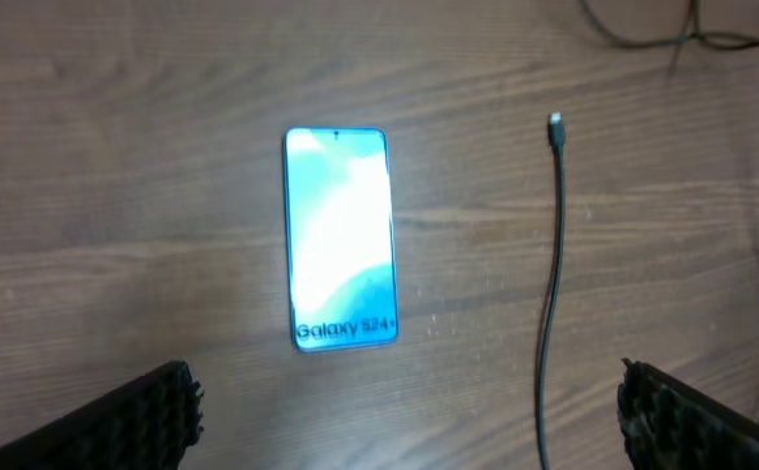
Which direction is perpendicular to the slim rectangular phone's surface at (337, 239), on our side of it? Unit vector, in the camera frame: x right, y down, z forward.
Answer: [0.22, -0.08, -0.97]
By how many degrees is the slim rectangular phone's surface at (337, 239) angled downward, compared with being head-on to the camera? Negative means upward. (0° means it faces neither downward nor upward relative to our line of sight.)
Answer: -4
